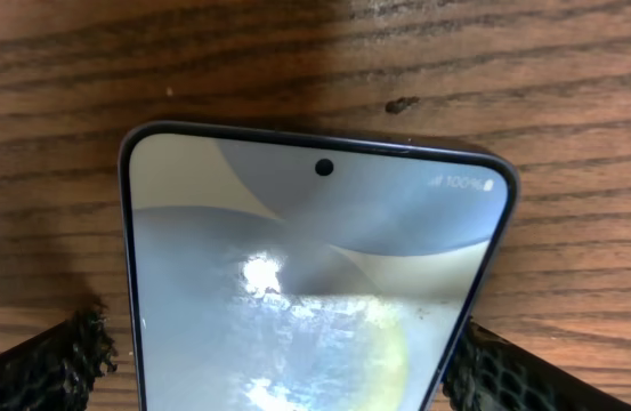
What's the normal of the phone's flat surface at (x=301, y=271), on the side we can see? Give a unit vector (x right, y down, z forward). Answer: [0.08, 0.42, -0.90]
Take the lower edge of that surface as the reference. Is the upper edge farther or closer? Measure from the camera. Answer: closer
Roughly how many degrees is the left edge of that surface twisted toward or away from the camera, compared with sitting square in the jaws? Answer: 0 degrees
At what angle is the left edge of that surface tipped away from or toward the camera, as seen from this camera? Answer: toward by 3 degrees
